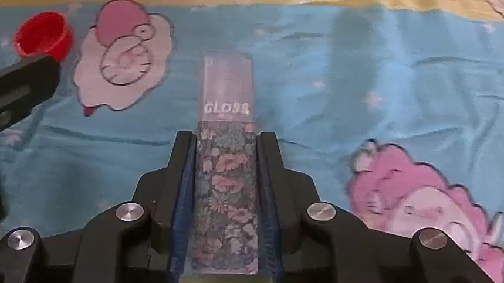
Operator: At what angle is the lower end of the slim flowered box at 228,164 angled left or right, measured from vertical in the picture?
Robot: 0°
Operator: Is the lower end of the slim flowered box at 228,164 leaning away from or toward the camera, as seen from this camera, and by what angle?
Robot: 28° toward
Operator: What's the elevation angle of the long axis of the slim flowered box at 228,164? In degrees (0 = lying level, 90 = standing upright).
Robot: 4°
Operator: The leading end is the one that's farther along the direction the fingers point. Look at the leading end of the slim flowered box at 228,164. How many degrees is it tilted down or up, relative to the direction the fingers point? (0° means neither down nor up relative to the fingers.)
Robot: 32° up
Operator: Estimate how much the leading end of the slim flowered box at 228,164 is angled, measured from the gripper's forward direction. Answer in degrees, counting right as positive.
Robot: 0
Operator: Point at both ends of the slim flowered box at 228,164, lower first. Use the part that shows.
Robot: 227,275 and 228,52
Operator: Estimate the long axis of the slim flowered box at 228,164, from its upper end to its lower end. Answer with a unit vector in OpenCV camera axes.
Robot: x=0.04, y=0.88, z=-0.48
